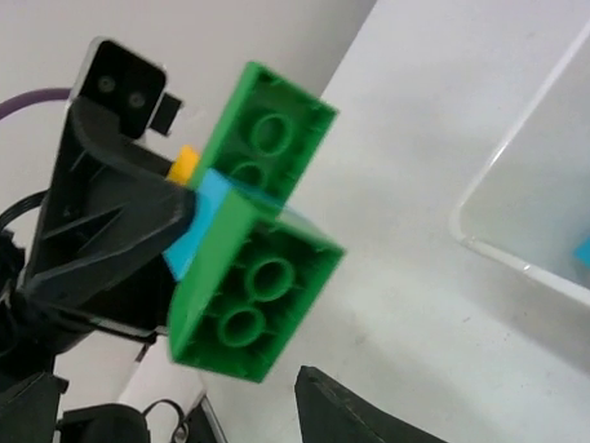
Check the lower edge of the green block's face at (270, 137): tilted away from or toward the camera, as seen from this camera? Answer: away
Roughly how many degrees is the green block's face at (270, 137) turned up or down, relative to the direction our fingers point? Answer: up by 17 degrees
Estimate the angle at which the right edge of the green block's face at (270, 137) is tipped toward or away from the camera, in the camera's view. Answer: away by 26 degrees
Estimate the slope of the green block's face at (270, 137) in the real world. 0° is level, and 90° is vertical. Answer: 83 degrees
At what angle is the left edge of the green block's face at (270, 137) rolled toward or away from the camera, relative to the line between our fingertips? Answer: toward by 18 degrees
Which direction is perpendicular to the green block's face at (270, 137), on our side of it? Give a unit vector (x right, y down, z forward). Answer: (0.46, 0.38, -0.80)
